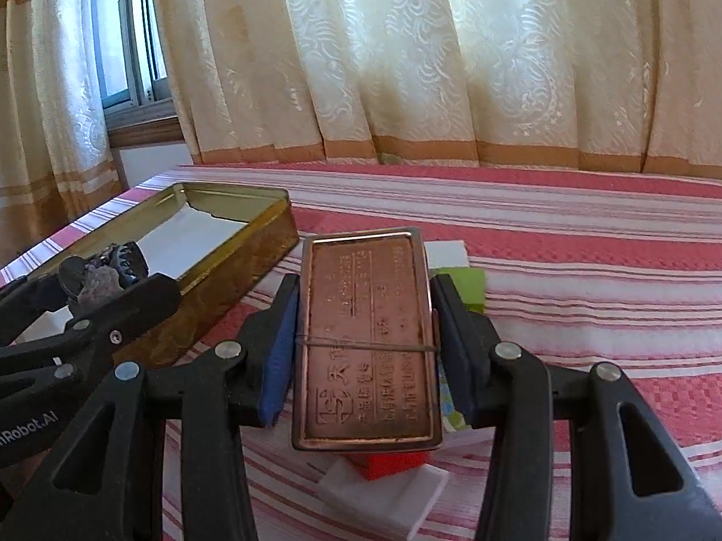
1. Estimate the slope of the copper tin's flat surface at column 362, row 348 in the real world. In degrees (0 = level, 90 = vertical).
25 degrees
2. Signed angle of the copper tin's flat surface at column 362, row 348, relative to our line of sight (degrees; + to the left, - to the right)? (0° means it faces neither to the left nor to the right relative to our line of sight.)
7
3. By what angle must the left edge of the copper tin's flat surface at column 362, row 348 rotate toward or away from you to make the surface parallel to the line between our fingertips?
turn it 7 degrees toward me
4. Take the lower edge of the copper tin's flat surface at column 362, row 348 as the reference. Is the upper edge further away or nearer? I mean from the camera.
further away
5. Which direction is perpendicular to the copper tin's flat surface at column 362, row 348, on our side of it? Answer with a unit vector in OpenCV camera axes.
[-0.12, -0.48, -0.87]
